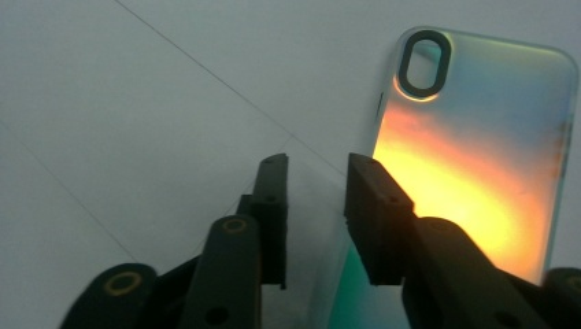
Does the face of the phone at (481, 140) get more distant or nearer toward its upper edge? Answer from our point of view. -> More distant.
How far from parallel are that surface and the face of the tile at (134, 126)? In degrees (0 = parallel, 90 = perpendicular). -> 4 degrees.
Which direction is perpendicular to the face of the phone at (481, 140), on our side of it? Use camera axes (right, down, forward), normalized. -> [-0.04, -0.20, -0.98]
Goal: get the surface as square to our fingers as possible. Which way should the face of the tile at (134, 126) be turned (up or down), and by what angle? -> Turn it 28 degrees down.
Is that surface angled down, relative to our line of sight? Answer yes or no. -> No.
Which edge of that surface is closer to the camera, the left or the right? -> Right.
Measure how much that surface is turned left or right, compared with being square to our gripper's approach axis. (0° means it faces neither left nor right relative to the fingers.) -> 8 degrees left.
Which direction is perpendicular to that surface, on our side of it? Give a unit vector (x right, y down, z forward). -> [-0.11, -0.18, -0.98]
